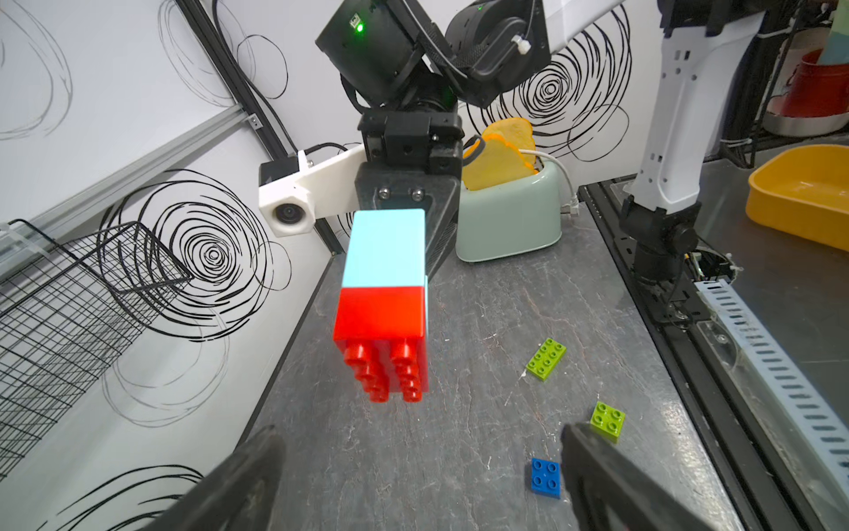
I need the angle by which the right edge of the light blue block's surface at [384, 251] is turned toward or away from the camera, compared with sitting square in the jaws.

Toward by 5 degrees.

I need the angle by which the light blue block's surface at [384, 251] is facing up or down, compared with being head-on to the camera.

Up by 38 degrees.

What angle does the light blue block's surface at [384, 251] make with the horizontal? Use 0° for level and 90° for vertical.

20 degrees.

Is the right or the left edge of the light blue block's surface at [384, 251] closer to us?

Right.

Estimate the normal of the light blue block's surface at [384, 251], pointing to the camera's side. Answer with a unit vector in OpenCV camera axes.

(-0.08, -0.57, -0.82)

